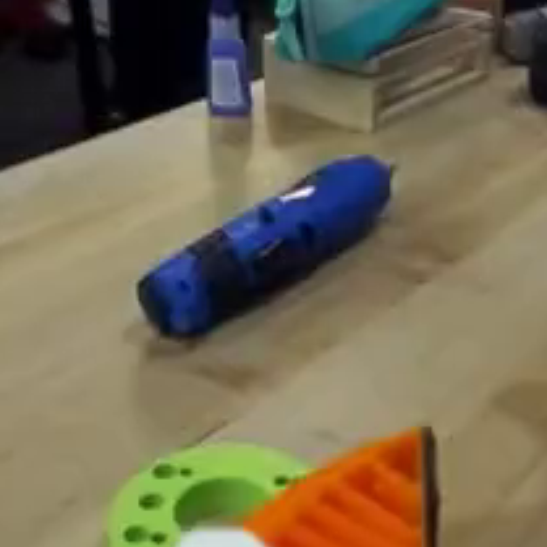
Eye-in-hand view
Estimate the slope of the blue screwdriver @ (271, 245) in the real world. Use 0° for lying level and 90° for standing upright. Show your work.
Ends: right (391, 170); left (149, 320)
Axis, left to right (right, down, forward): [0.64, -0.42, 0.64]
Up: [-0.02, -0.87, -0.49]
Result: 3 deg
